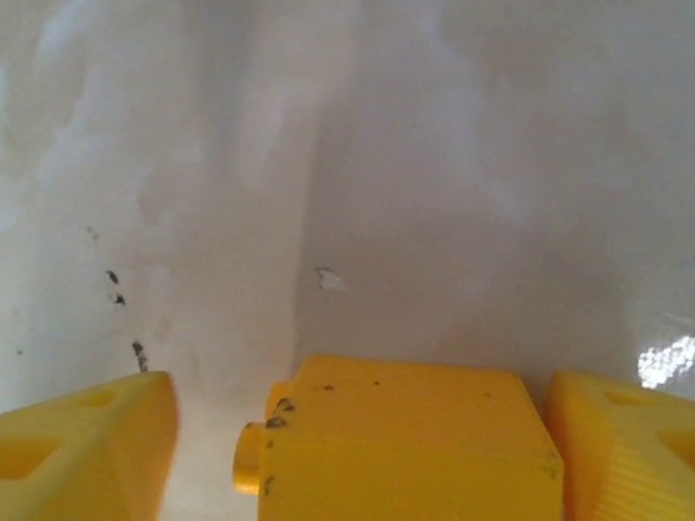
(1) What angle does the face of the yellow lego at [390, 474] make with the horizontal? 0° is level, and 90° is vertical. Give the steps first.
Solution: Normal (right, down, forward): (-0.12, 0.03, -0.99)
Up: (-0.13, 0.16, -0.98)
Result: 7°.
